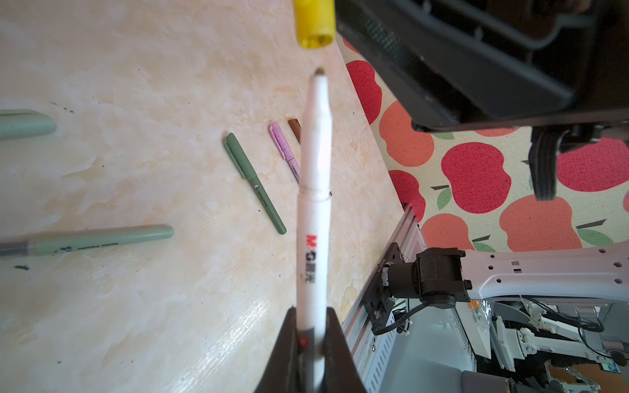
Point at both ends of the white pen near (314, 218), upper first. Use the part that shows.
(318, 67) and (308, 392)
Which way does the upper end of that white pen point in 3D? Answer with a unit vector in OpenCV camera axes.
[0.03, -0.97, -0.26]
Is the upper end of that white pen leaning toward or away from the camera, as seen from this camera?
toward
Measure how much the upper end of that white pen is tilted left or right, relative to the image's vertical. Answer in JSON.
{"direction": "right", "degrees": 2}
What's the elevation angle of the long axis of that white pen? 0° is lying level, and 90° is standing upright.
26 deg
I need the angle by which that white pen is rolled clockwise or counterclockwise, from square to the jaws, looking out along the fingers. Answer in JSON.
{"direction": "clockwise", "degrees": 2}
